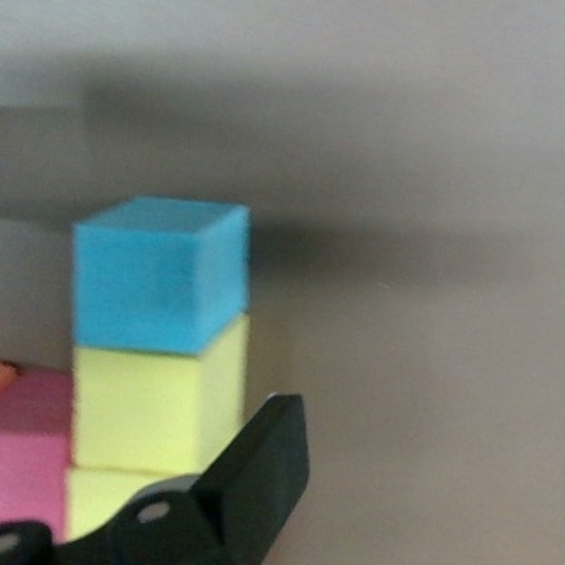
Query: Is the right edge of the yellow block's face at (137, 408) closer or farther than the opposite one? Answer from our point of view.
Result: closer
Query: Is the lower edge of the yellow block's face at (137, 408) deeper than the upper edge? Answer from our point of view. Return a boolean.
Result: true
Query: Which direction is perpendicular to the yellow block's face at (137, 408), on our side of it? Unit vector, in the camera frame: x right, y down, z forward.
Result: [-0.29, 0.31, -0.90]
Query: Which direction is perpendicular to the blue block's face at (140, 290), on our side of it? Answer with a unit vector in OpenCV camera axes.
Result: [-0.28, 0.30, -0.91]
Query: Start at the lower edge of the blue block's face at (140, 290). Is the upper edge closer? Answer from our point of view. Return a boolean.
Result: true
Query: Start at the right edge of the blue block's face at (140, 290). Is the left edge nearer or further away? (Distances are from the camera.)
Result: further away
